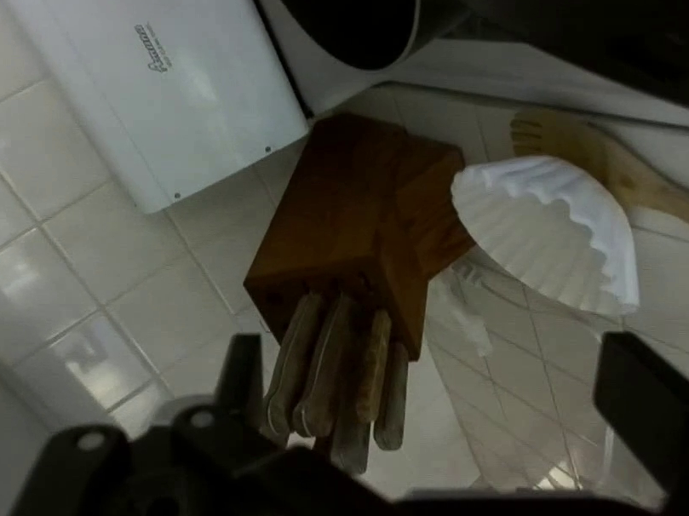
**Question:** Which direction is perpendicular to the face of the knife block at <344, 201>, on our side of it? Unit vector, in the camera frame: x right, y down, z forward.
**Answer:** [-0.33, -0.76, -0.56]

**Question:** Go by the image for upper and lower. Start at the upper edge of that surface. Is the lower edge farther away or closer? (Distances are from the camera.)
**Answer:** closer

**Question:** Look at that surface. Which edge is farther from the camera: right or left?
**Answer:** the left edge

